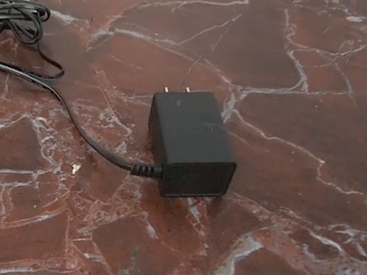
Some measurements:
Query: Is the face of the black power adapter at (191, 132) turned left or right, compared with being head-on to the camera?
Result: right
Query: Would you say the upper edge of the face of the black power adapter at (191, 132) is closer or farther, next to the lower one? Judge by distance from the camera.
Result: farther
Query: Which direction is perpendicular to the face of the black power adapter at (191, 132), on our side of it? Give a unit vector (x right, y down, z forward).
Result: (0.16, -0.69, -0.70)
